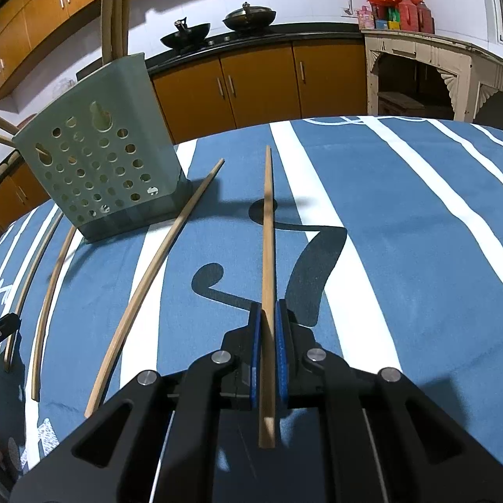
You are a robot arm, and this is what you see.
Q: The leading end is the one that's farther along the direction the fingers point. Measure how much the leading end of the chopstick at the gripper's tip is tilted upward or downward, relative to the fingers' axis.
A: Upward by 35 degrees
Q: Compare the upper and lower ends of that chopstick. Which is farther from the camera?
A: The upper end
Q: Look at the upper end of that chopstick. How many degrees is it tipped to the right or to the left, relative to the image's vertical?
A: 0 degrees
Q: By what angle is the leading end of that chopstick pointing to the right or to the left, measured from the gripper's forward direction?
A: 0 degrees
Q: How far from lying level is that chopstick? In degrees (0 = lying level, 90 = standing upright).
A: 1 degree
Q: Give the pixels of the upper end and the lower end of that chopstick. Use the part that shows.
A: <269, 145> and <267, 448>
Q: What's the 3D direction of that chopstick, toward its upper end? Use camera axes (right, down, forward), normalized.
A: (0.05, -0.77, 0.64)
